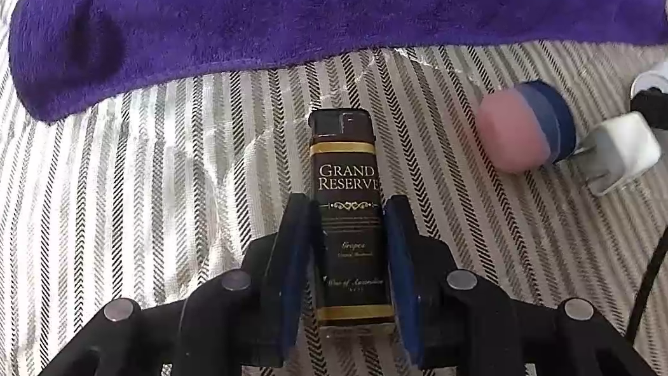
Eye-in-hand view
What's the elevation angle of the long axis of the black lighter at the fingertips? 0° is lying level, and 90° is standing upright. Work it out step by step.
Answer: Ends: lower column 355, row 326; upper column 340, row 108
Axis, upper to lower (right, down, forward): x=0.05, y=0.93, z=-0.37
Up: x=0.08, y=-0.38, z=-0.92
Result: 0 degrees.
